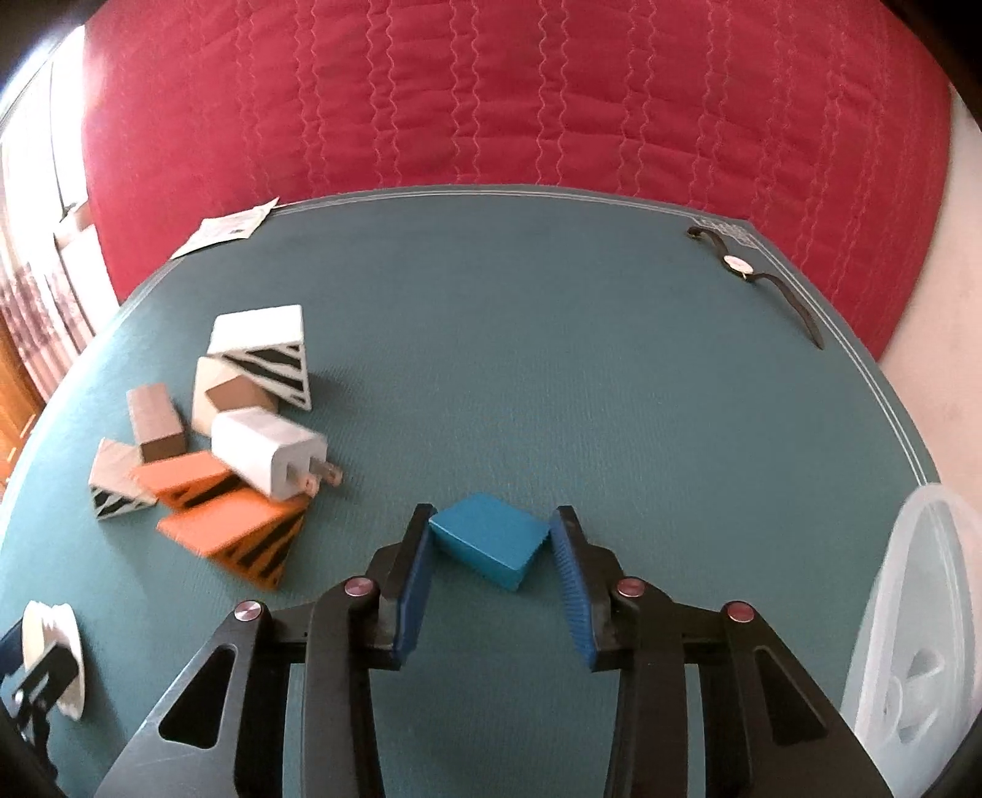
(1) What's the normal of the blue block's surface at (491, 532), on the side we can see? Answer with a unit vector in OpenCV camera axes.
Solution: (0.16, -0.84, -0.53)
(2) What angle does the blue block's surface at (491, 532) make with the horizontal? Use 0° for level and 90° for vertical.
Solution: 18 deg
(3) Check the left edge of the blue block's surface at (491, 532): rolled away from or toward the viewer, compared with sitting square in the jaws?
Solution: toward
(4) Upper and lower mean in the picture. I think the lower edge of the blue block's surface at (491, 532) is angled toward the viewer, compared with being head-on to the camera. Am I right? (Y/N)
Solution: Y
